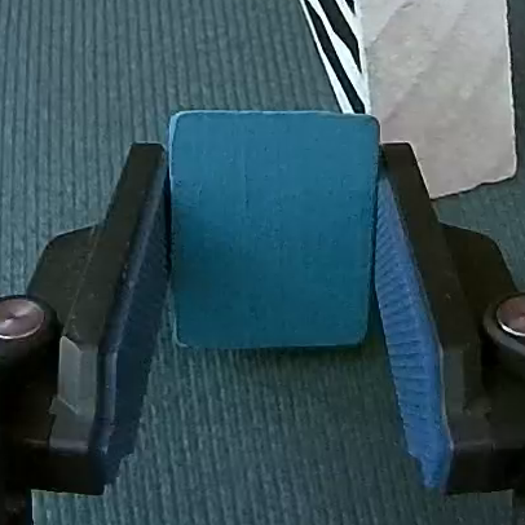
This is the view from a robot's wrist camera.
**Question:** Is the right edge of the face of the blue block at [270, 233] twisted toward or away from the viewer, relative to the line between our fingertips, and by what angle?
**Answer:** Away from the viewer by 3 degrees

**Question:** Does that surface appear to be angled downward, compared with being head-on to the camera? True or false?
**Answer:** True

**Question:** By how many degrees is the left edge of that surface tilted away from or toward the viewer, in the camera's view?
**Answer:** Toward the viewer by 3 degrees

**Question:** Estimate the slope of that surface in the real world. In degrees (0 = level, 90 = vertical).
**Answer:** 46 degrees

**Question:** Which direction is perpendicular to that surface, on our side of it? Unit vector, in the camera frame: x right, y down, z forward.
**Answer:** [0.04, 0.41, -0.91]

